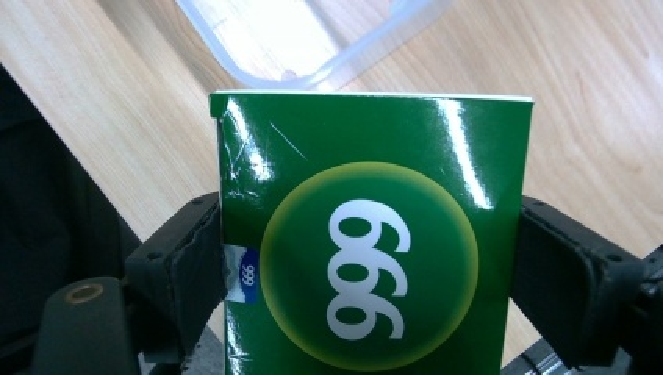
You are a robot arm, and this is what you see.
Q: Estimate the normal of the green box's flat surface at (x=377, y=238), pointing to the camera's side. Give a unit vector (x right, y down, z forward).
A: [-0.05, 0.15, -0.99]
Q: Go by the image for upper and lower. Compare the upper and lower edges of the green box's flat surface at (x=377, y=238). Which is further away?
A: Lower.
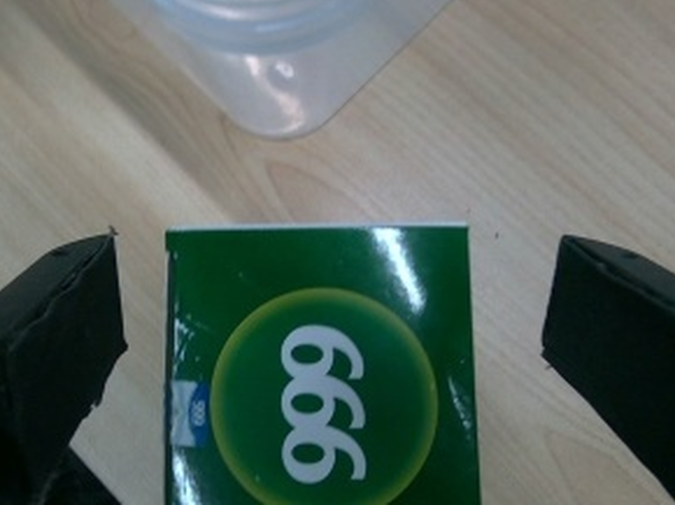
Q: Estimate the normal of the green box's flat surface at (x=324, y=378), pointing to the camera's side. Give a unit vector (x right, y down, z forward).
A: [0.06, -0.03, -1.00]
